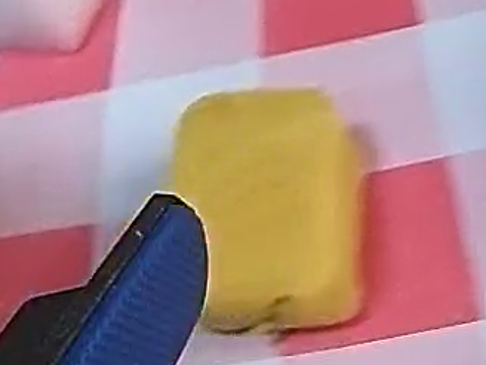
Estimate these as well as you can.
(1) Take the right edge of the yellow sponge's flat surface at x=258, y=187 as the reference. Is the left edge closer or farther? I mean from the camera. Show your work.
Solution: Normal (right, down, forward): x=-0.29, y=-0.56, z=-0.78
Result: farther
